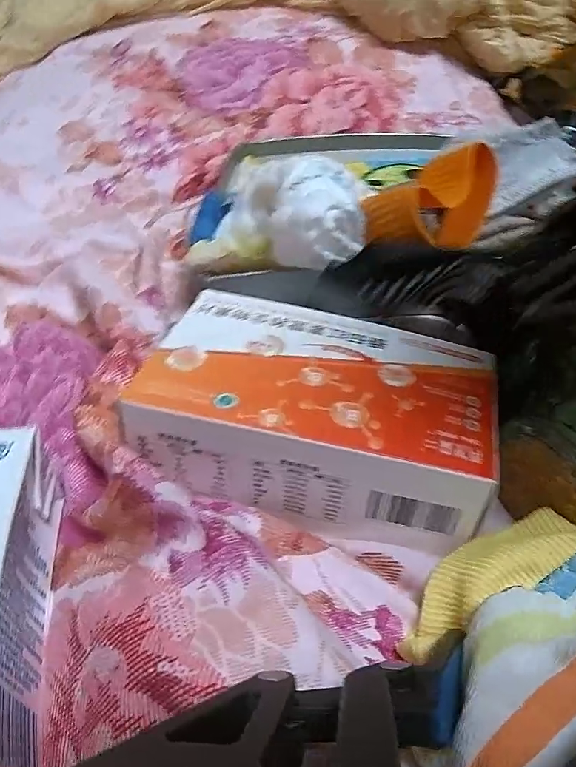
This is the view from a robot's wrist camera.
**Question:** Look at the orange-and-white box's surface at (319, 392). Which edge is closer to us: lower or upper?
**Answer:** The lower edge.

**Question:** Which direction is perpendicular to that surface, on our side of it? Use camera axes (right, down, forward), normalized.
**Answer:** x=0.07, y=-0.79, z=-0.61

